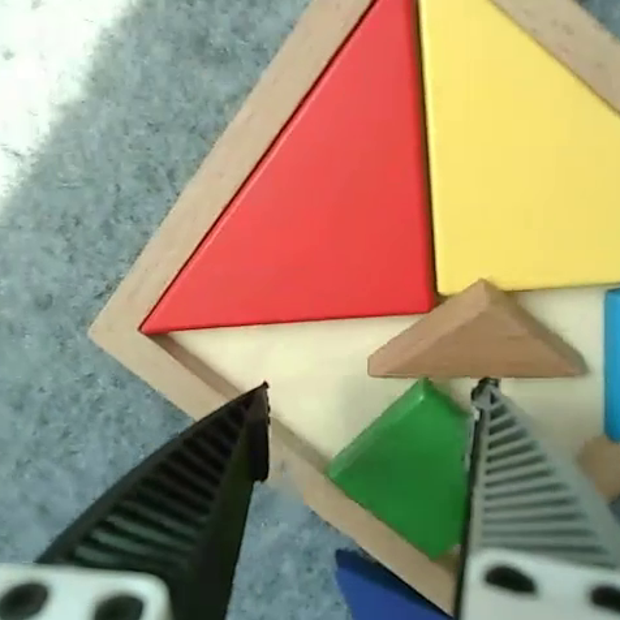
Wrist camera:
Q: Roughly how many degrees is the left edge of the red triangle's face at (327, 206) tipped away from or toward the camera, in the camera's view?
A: 7° away from the camera.
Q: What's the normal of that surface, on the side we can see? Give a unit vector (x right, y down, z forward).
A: x=-0.15, y=0.24, z=-0.96
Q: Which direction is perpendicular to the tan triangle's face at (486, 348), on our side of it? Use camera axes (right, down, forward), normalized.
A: x=-0.09, y=0.65, z=-0.75
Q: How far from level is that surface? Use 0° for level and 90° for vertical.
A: 25°.
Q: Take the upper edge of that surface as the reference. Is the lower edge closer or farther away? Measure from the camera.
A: Farther away.
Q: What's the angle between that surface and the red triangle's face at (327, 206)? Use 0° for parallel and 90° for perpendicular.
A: 27°.
